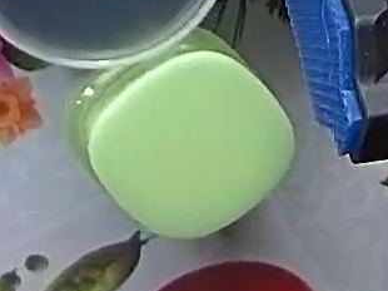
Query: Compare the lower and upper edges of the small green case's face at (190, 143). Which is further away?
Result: The lower edge.
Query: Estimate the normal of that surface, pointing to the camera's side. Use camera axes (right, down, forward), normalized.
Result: x=0.20, y=0.24, z=-0.95
